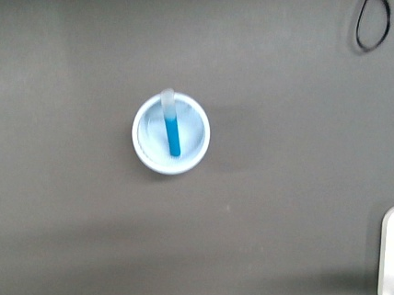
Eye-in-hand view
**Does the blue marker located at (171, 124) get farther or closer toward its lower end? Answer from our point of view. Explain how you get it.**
Ends: lower (176, 156); upper (166, 89)
Axis, upper to lower (right, down, forward): x=0.05, y=0.64, z=0.77
Result: farther

